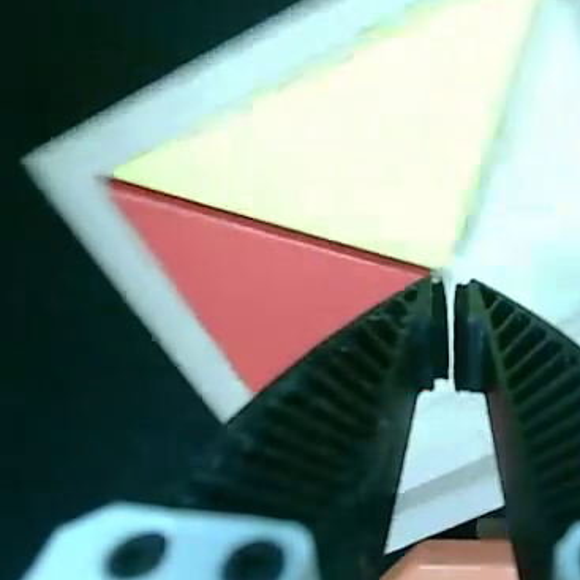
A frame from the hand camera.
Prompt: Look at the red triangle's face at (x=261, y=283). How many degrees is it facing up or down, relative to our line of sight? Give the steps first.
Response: Normal (right, down, forward): (-0.18, 0.46, -0.87)
Result: 28° down

